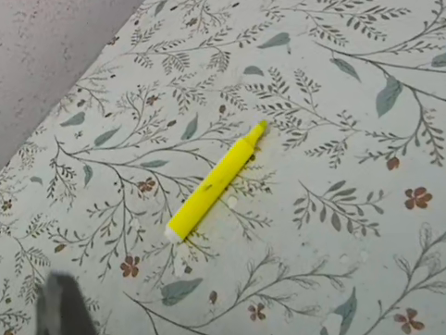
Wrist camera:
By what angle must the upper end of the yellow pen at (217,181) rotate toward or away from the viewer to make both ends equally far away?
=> turn it toward the viewer by 20°
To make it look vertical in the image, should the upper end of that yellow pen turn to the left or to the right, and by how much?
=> turn it left by 40°
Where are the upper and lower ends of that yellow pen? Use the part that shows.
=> (266,122) and (169,240)
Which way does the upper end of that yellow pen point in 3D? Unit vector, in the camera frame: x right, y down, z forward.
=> [0.62, -0.70, 0.36]
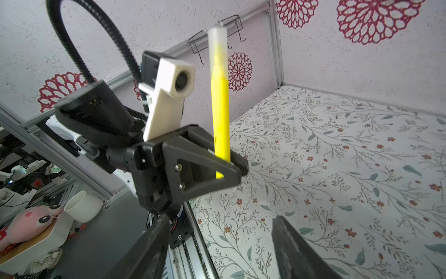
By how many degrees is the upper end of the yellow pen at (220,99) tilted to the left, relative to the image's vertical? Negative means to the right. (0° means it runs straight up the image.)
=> 2
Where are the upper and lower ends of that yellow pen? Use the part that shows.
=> (217,26) and (222,161)
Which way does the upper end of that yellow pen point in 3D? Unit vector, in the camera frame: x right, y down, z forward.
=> [-0.04, -0.95, -0.31]
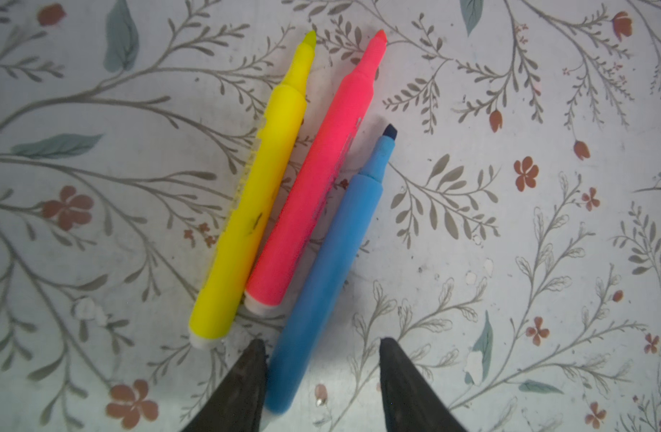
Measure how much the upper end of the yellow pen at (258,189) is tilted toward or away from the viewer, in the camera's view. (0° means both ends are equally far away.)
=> away by 6°
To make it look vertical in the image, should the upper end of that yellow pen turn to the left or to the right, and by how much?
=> turn it left by 19°
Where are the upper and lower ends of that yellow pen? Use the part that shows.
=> (312,30) and (202,349)
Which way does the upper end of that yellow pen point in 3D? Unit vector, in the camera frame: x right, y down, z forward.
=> [0.32, -0.94, 0.07]
